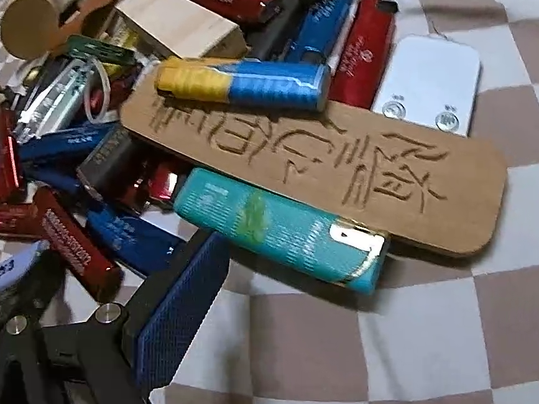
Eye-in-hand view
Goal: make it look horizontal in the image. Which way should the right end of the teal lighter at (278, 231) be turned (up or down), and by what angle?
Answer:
Turn it up by 23 degrees.
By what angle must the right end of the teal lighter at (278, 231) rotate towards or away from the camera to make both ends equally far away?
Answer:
Turn it away from the camera by 31 degrees.
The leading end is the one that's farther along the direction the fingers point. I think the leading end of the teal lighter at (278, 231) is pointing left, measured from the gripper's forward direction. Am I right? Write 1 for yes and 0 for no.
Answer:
1
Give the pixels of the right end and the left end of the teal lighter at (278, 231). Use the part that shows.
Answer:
(381, 270) and (179, 184)
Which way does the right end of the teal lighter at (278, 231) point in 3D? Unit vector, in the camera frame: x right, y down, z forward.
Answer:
x=0.80, y=0.31, z=-0.51
